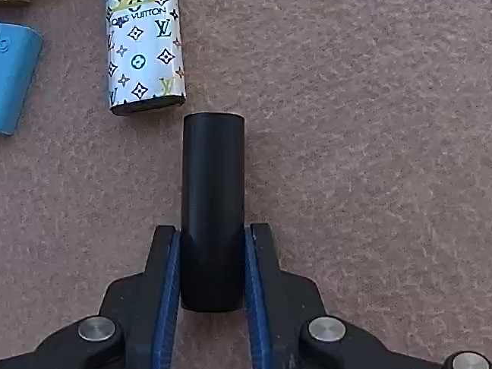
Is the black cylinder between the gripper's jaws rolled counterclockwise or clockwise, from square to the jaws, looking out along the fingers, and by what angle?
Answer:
Counterclockwise by 1°.
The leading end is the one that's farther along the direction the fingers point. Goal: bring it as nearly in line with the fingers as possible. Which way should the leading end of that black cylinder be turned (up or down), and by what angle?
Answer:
Turn it down by 65°.
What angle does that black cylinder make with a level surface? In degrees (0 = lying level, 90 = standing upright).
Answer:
2°.
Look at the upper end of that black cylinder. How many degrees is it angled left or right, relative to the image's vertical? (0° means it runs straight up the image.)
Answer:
Left by 1°.
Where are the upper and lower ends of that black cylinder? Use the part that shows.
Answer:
x=208, y=111 and x=212, y=312
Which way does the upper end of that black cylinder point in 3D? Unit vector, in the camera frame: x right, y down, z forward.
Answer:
[-0.02, -1.00, 0.04]
